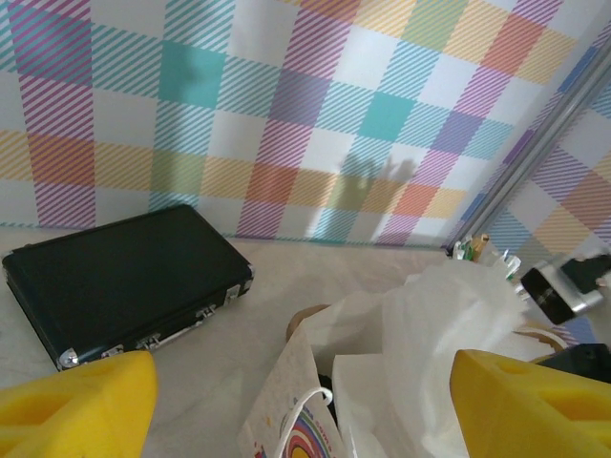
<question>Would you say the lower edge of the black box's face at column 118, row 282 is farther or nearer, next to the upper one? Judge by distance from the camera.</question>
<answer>Nearer.</answer>
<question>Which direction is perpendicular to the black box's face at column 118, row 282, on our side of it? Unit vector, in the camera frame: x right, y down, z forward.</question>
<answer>x=0.32, y=-0.74, z=-0.59</answer>
